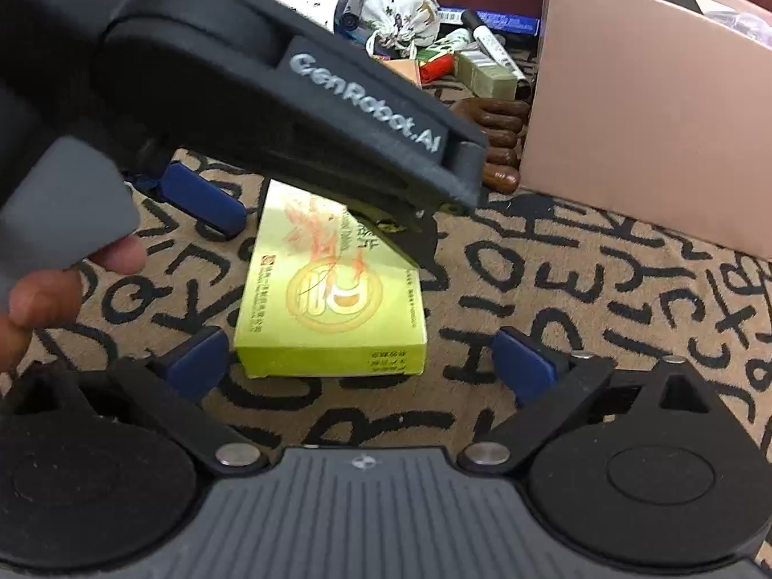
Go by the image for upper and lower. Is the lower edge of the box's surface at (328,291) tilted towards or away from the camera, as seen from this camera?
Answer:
towards
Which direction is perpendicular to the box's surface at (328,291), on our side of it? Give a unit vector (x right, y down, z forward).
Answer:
(-0.02, -0.62, -0.79)
